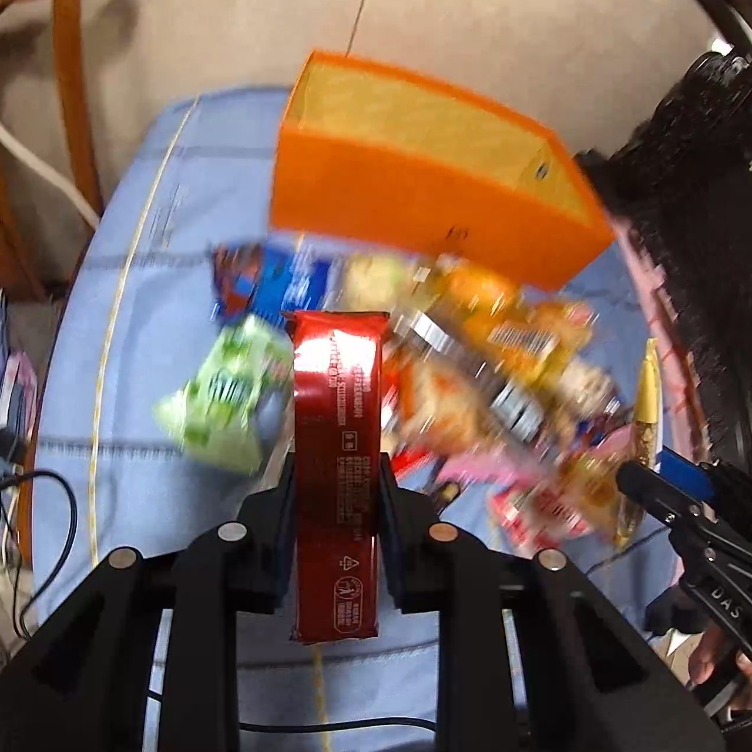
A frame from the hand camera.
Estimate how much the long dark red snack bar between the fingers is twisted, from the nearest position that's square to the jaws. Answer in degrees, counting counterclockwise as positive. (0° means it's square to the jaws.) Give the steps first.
Ends: upper x=334, y=311; lower x=337, y=643
Axis, lower to upper (right, down, forward): [-0.01, -1.00, 0.04]
Fingers: [-0.12, -0.27, 0.96]
Result: 1

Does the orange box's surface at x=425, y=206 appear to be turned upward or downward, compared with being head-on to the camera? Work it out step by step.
Normal (right, down, forward): [-0.02, 0.93, -0.36]
Result: downward

